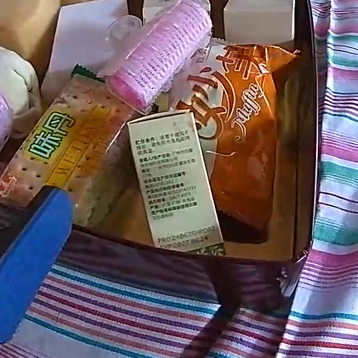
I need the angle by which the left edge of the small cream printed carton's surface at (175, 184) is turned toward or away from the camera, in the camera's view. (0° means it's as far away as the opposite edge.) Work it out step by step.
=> Normal (right, down, forward): (0.08, -0.01, -1.00)
Result: 4 degrees toward the camera
